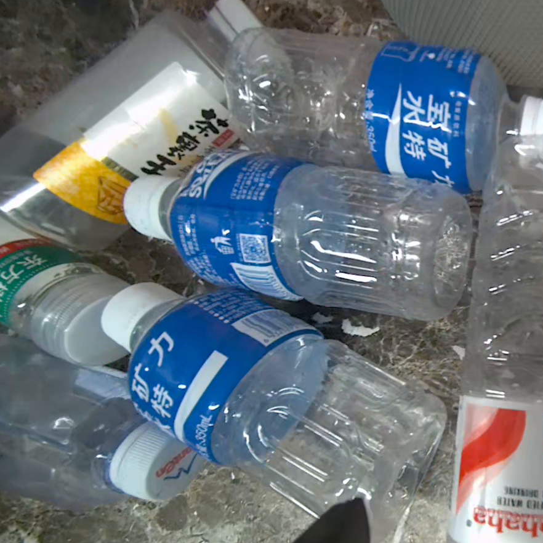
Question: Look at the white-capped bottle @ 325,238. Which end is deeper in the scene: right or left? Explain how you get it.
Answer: Ends: right 469,265; left 125,200
Axis, left to right (right, down, forward): (0.80, 0.17, -0.58)
Result: left

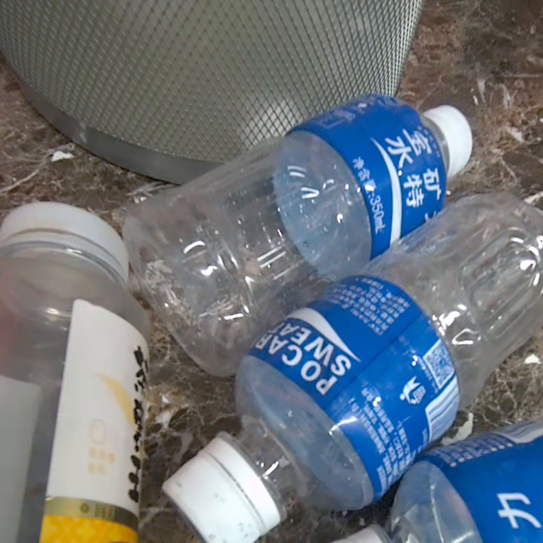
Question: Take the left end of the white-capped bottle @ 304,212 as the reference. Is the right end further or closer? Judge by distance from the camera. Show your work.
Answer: Ends: right 467,120; left 148,300
Axis, left to right (right, down, forward): (0.81, -0.47, 0.35)
Result: further

